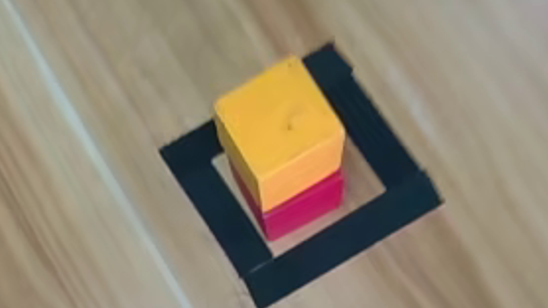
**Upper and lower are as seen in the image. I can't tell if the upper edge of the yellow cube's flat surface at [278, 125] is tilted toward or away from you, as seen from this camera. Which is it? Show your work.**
Normal (right, down, forward): x=-0.08, y=-0.41, z=-0.91
Result: Away from me

